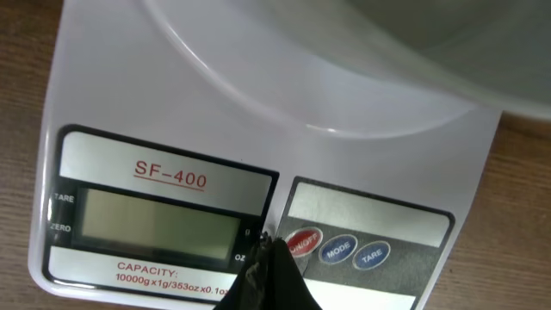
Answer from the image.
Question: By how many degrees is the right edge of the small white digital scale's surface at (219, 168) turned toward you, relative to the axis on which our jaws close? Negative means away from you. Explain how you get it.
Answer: Normal (right, down, forward): [0.13, 0.25, -0.96]
Line between the fingertips: [1.00, 0.01, 0.00]
Result: -8

